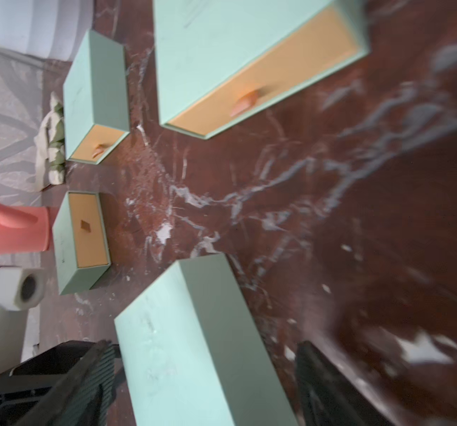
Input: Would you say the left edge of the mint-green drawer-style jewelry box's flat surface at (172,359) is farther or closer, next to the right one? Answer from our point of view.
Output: Farther
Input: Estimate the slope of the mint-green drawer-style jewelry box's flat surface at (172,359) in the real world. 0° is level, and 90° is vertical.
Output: 0 degrees
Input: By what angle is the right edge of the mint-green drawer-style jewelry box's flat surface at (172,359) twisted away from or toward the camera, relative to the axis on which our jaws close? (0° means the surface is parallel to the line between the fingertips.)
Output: Toward by 47 degrees
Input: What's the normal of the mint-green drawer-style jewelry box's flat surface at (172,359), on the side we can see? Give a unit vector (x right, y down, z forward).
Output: (-0.65, -0.01, -0.76)
